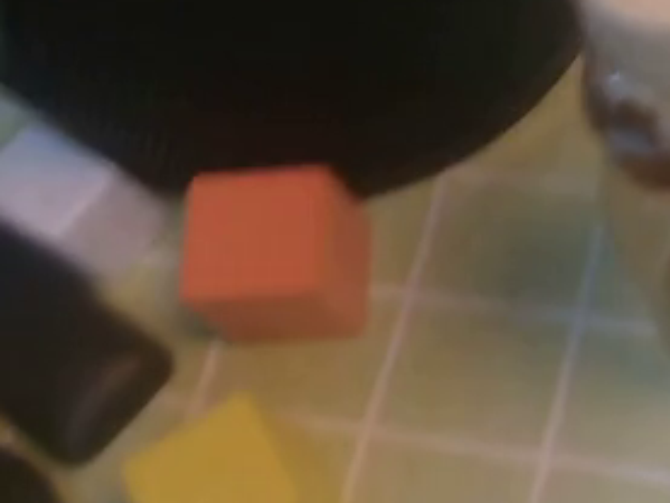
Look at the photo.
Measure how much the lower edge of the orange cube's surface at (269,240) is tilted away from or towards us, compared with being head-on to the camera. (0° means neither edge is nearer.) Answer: 24 degrees towards us
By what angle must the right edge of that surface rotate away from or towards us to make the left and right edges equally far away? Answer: turn it 21 degrees away from us
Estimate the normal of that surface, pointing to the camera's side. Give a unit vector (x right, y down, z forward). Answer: [-0.30, -0.37, -0.88]
